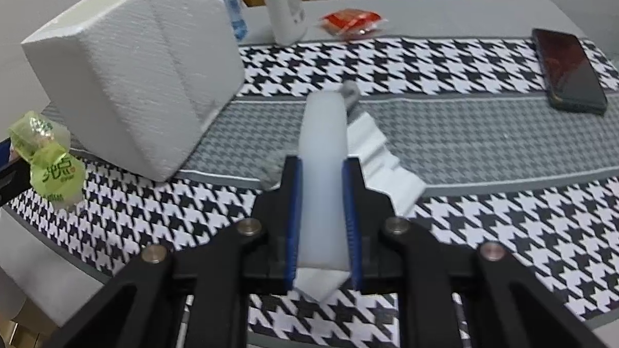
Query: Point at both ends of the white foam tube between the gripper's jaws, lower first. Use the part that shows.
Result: [323, 270] and [323, 91]
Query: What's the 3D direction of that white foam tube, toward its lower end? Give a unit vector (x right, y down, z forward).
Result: (-0.04, 0.73, -0.68)
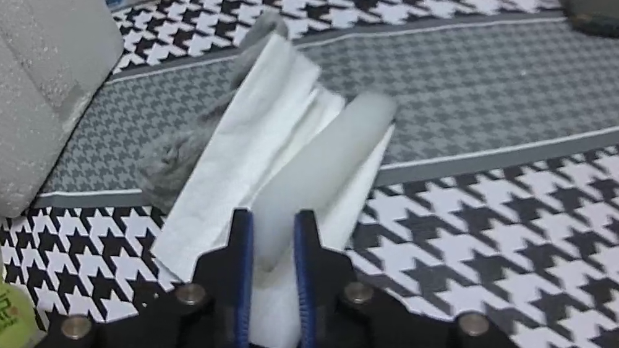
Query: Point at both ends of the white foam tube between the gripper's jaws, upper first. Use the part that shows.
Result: [385, 93] and [242, 251]
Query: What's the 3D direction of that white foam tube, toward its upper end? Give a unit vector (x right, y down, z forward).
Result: (0.57, -0.62, 0.55)
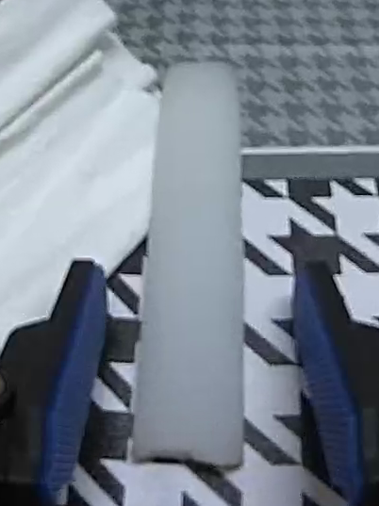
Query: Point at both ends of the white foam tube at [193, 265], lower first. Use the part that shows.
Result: [182, 465] and [203, 62]
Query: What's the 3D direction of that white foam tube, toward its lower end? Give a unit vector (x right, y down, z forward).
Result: (-0.05, 0.89, -0.45)
